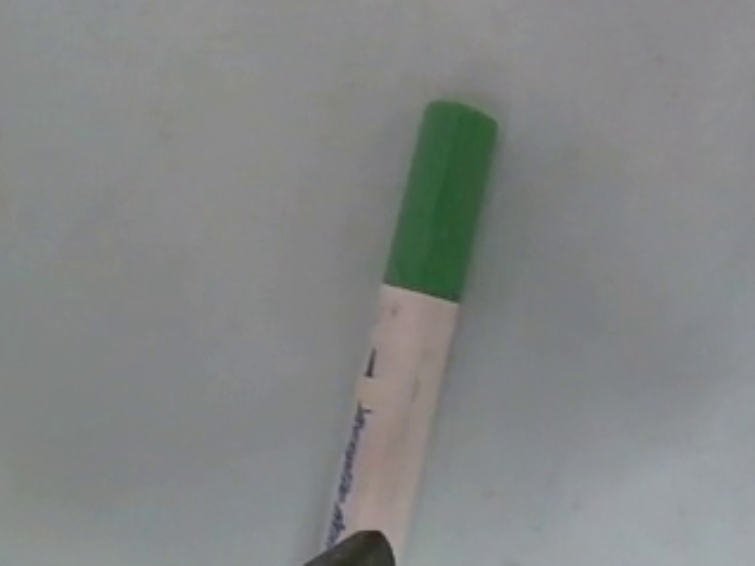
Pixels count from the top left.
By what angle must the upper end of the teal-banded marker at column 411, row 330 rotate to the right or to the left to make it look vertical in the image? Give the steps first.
Ends: upper column 462, row 102; lower column 363, row 552
Result: Turn it left by 12°
